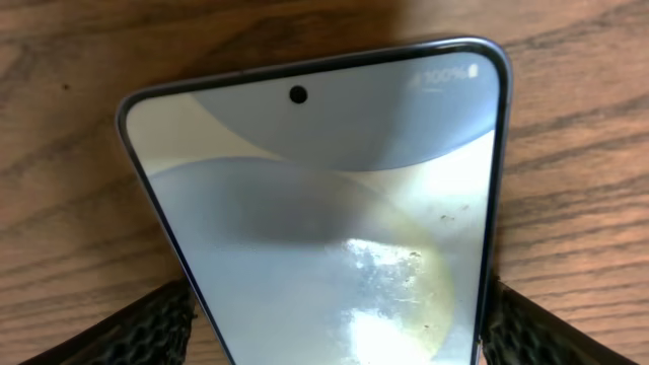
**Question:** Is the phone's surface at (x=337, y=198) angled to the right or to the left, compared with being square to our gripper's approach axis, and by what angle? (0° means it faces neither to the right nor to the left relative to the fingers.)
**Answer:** to the left by 2 deg

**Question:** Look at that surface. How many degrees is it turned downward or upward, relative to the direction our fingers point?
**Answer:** downward by 1 deg

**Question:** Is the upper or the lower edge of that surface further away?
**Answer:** the lower edge

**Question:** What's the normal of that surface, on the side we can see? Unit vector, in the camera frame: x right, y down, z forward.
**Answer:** (-0.04, 0.45, -0.89)

